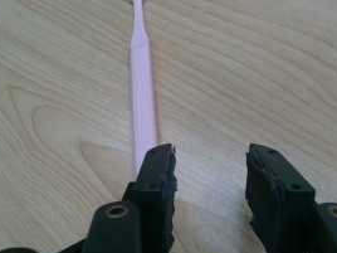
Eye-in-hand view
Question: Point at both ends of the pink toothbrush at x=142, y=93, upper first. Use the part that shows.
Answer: x=139, y=0 and x=145, y=176

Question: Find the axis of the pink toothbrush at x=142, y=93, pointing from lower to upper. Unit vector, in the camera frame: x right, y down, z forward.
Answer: (-0.07, -0.83, 0.55)

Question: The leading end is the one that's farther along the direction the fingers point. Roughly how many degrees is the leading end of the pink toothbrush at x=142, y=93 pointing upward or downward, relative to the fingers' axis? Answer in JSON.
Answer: {"direction": "up", "degrees": 45}

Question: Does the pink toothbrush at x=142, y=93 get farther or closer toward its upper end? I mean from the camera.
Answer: farther

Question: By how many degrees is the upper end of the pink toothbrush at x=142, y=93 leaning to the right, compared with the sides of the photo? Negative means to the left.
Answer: -2

